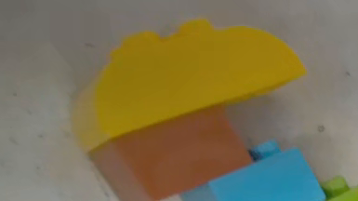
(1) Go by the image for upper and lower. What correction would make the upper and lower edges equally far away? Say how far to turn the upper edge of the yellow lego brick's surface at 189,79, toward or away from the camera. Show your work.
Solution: Normal (right, down, forward): x=0.24, y=-0.14, z=-0.96
Result: turn it 10° toward the camera
